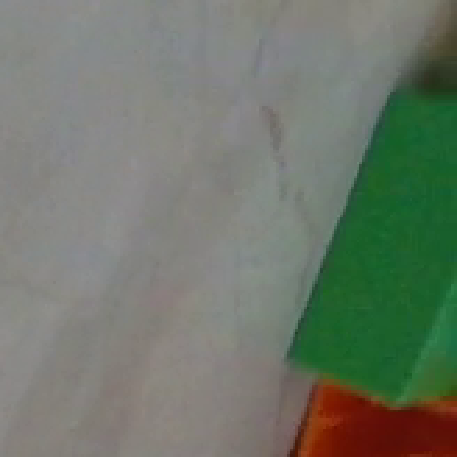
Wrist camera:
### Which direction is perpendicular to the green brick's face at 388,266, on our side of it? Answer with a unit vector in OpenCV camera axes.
x=-0.50, y=0.02, z=-0.87

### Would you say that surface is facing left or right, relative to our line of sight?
Left

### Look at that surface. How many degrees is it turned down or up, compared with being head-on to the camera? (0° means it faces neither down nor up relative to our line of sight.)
Down by 3°

